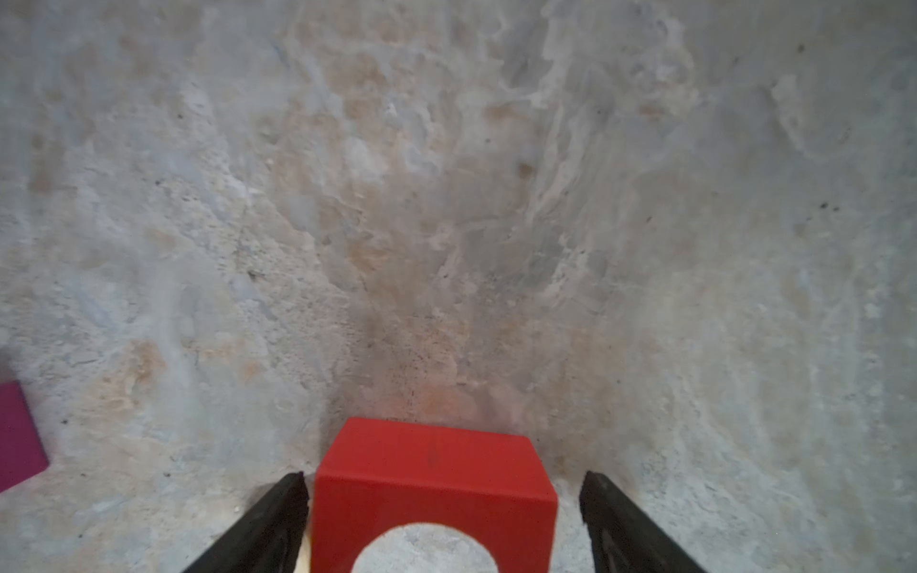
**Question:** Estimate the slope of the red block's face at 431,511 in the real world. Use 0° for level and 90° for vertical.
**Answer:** 3 deg.

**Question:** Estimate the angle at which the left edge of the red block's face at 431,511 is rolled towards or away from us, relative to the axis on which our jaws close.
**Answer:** Away by 2 deg.

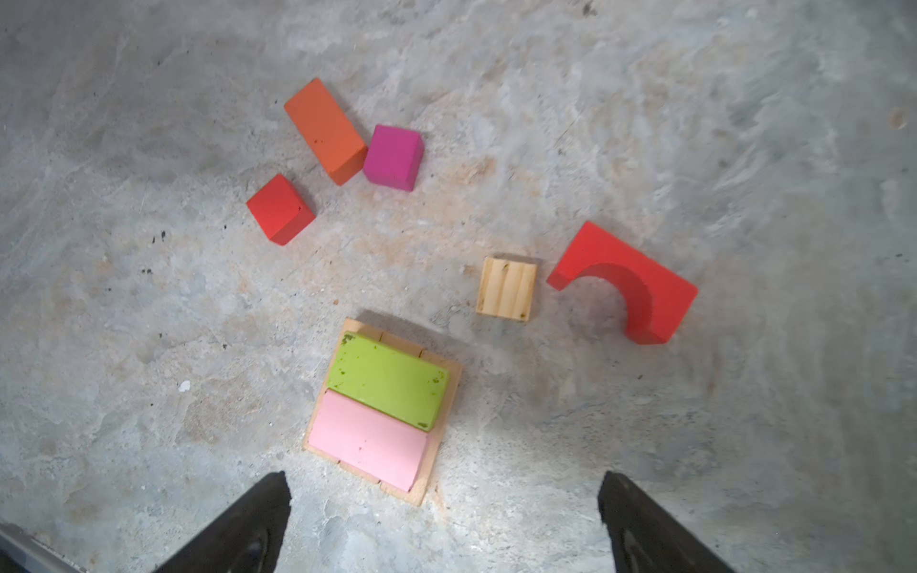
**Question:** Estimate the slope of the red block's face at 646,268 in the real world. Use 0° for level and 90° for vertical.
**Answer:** 1 deg.

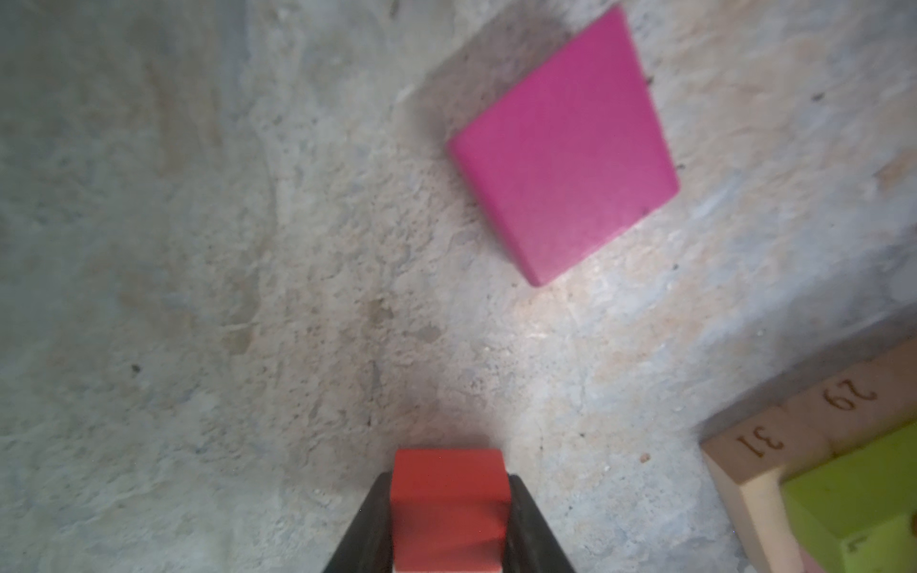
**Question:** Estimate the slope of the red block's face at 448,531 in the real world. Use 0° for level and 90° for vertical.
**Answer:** 3 deg.

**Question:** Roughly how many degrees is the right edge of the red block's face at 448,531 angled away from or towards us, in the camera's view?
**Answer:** Away by 3 deg.

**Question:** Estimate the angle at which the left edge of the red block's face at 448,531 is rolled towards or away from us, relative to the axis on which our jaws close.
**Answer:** 0 deg.

